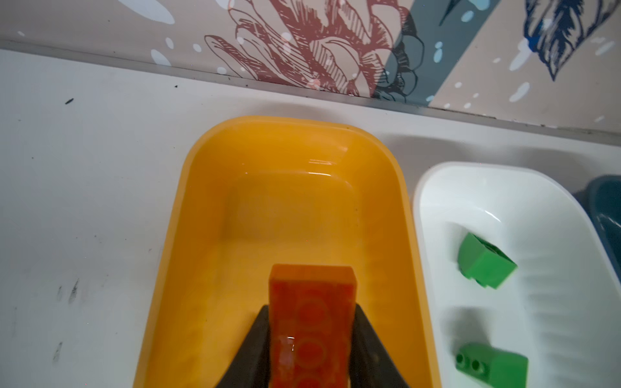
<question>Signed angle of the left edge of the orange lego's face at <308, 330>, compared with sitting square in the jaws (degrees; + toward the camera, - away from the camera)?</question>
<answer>0</answer>
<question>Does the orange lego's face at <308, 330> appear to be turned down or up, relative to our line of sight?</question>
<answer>down</answer>
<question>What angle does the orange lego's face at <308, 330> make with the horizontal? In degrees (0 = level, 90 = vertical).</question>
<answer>25 degrees</answer>
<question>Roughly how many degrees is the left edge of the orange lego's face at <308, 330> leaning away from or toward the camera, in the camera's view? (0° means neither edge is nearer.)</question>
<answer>toward by 1 degree</answer>
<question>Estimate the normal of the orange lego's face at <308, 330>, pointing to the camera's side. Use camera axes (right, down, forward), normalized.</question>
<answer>x=0.03, y=0.07, z=-1.00</answer>
